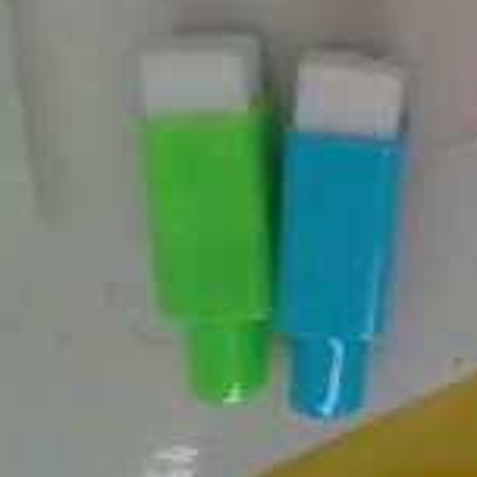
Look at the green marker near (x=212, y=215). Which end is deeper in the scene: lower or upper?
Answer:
The lower end.
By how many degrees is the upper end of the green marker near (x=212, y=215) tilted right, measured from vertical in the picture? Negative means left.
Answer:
-5
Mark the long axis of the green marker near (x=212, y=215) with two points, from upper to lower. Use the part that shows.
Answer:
(x=196, y=35) and (x=228, y=403)
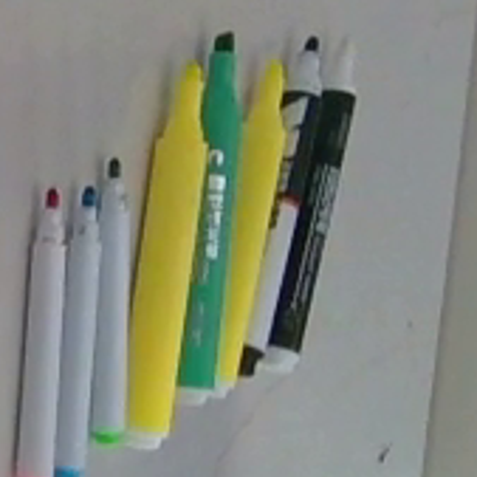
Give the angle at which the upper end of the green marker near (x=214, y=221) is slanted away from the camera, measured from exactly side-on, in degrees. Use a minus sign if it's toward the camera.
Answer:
5
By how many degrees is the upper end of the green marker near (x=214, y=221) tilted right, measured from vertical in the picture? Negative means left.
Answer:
5
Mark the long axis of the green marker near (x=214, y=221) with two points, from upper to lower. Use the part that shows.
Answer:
(x=230, y=35) and (x=197, y=404)
